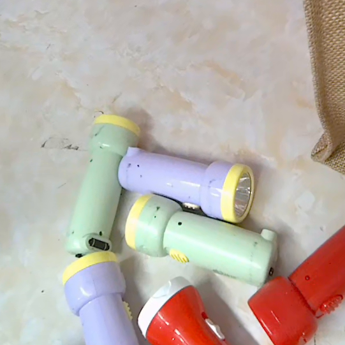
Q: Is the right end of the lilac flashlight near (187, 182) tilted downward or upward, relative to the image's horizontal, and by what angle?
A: down by 15°
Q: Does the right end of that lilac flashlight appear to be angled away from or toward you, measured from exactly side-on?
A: toward
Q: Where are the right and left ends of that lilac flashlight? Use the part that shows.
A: (252, 199) and (119, 164)
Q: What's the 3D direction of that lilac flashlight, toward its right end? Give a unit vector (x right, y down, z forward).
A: x=0.80, y=0.19, z=-0.56
